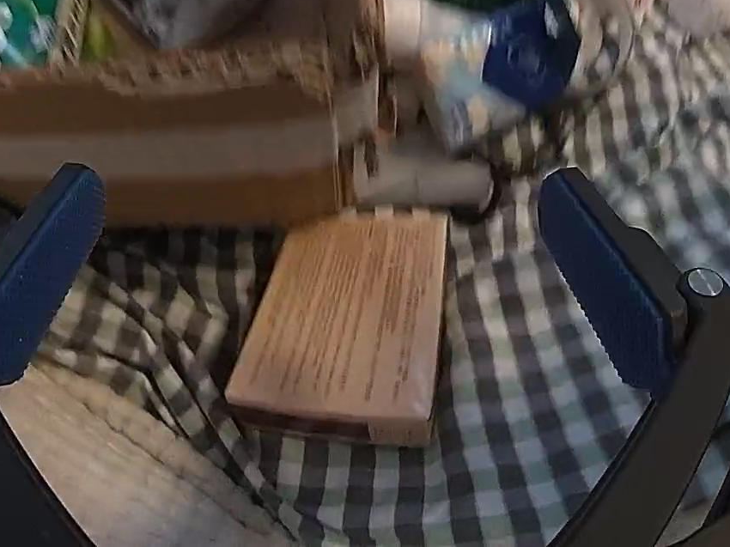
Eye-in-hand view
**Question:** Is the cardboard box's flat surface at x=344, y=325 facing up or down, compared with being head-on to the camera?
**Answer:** Up

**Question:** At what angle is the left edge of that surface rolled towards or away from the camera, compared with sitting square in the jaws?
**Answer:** Away by 4 degrees

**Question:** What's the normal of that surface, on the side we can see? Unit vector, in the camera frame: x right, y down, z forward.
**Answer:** x=0.02, y=-0.31, z=-0.95

